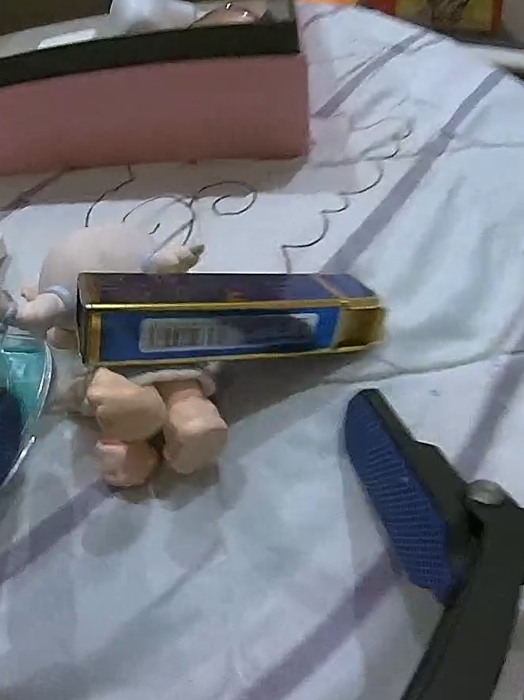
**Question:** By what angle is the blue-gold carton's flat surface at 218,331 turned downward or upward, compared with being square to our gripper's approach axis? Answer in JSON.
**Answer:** {"direction": "up", "degrees": 1}

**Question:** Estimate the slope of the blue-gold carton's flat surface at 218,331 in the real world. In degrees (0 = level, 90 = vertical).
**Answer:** 62 degrees

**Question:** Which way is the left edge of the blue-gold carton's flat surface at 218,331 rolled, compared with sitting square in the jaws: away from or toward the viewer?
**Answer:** Toward

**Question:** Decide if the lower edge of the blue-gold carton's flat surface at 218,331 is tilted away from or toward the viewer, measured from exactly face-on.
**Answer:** Away

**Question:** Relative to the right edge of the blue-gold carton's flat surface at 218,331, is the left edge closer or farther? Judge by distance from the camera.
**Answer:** Closer

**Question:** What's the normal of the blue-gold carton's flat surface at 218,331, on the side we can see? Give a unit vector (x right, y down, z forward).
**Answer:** [0.44, 0.38, -0.82]

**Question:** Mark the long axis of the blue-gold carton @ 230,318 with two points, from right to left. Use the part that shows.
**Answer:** 383,308 and 77,325

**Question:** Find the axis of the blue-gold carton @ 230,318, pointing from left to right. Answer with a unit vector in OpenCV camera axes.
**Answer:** [0.89, -0.07, 0.45]

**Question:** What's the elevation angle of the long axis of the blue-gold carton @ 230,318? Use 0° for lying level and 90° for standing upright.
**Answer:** 23 degrees

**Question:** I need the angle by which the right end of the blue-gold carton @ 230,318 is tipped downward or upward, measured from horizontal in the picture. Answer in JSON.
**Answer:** {"direction": "up", "degrees": 3}

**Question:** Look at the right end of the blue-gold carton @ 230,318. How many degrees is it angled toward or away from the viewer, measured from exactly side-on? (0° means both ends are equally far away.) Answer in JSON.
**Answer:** {"direction": "away", "degrees": 26}

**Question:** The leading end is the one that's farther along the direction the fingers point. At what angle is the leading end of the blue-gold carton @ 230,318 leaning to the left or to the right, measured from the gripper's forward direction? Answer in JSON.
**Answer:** {"direction": "right", "degrees": 73}

